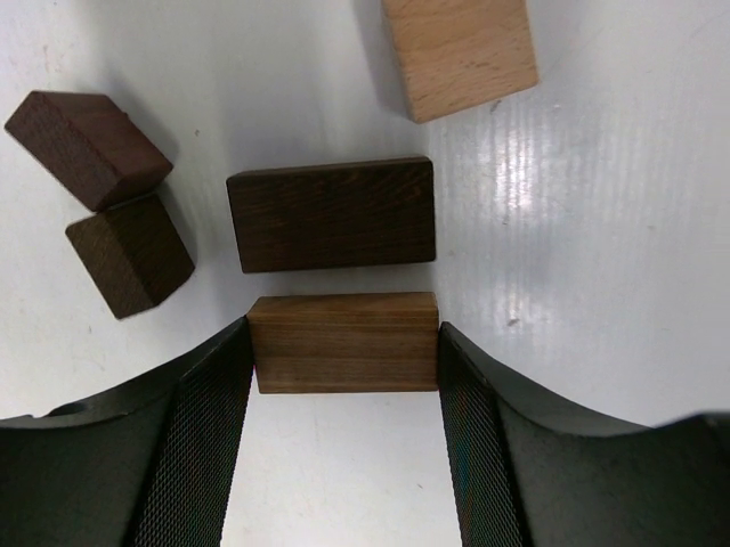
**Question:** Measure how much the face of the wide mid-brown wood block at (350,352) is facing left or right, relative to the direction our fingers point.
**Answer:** 2° left.

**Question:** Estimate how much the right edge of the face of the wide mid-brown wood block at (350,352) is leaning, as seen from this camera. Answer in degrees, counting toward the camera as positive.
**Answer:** 4

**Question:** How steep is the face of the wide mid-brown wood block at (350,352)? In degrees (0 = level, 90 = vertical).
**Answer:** 2°.

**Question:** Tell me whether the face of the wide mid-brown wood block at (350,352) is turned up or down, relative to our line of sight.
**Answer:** Down.

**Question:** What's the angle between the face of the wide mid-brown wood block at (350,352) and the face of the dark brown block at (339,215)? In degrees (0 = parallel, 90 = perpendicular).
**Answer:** 1°.

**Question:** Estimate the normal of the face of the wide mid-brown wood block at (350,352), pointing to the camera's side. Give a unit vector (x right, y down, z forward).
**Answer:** (-0.04, 0.31, -0.95)

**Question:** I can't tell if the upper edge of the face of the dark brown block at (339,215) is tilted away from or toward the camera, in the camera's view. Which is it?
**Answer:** Toward.

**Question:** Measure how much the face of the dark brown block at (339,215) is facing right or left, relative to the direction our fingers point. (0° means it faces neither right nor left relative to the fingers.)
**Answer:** 2° left.

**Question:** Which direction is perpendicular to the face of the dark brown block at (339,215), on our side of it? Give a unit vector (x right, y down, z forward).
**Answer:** (-0.04, 0.32, -0.95)

